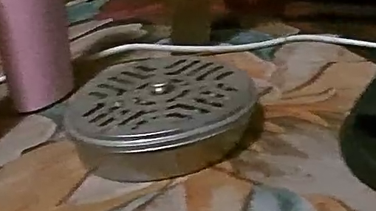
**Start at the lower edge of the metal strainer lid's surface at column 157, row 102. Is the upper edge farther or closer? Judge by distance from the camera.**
farther

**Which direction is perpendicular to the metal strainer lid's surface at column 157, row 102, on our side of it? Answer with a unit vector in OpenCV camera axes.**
(-0.04, -0.86, -0.50)

